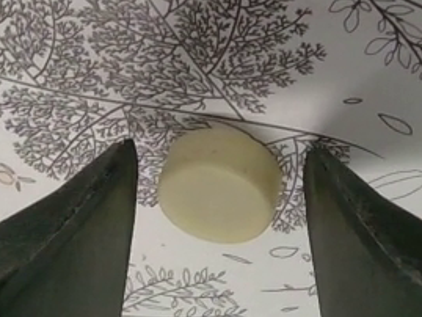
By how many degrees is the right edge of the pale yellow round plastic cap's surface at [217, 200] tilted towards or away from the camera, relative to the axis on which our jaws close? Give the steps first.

Normal (right, down, forward): x=-0.24, y=0.60, z=-0.77
Line between the fingertips: x=1.00, y=0.01, z=-0.03
Result: 12 deg towards

